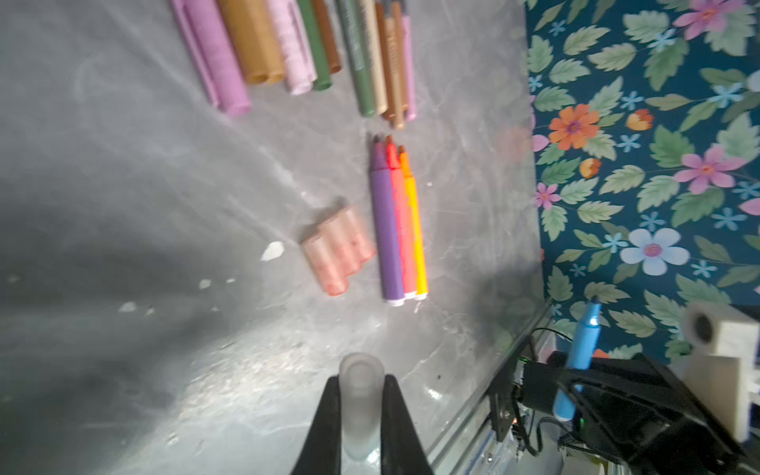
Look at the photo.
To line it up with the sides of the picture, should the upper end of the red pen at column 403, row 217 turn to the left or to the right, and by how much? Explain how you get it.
Ends: upper column 391, row 135; lower column 414, row 298
Result: turn it right by 8 degrees
